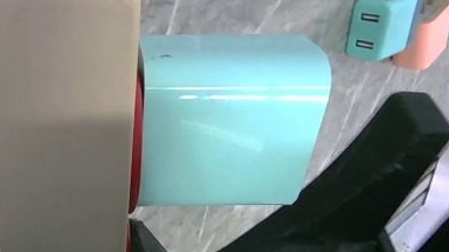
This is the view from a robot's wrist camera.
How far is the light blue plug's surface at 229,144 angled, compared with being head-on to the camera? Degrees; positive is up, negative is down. -32
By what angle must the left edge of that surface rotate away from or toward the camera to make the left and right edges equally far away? turn it away from the camera by 17 degrees
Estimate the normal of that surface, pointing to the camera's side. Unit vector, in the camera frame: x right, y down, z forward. x=0.25, y=0.49, z=-0.84
